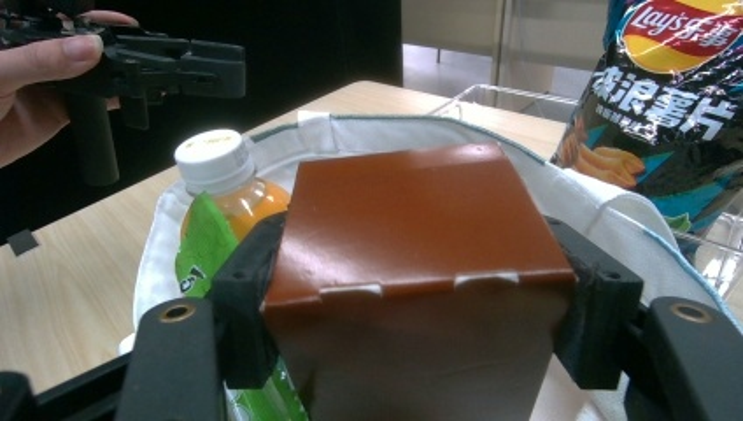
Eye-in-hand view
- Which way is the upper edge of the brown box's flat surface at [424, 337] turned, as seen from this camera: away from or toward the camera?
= Toward the camera.
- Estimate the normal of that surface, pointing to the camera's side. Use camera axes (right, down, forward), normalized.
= (0.05, 0.54, -0.84)
